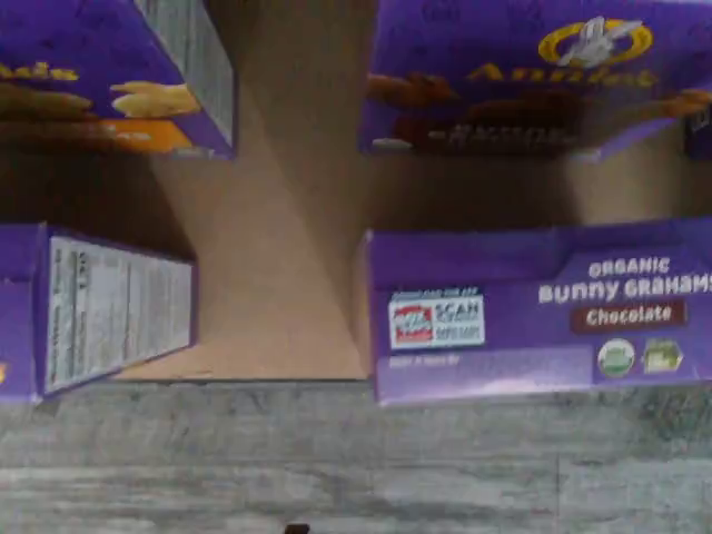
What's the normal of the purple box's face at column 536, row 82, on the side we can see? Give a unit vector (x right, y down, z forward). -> [-0.04, 1.00, -0.06]
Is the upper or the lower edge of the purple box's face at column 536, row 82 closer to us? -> upper
